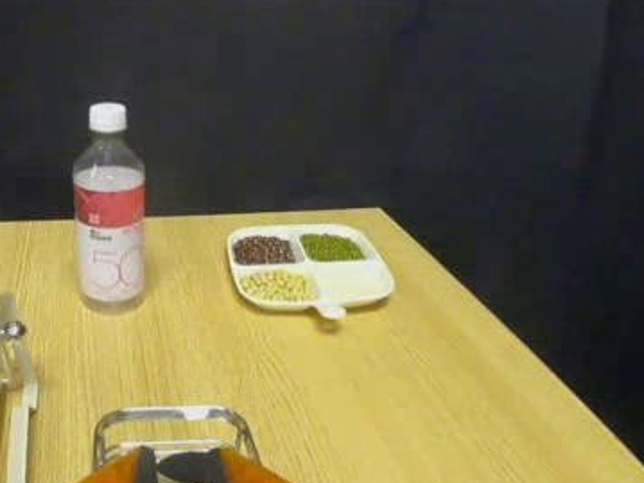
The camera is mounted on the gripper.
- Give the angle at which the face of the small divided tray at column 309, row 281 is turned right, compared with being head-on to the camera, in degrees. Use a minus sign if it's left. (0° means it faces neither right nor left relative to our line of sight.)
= 7
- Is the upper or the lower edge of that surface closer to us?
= Lower.
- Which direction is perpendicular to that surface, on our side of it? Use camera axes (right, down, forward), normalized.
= [0.07, -0.87, -0.49]
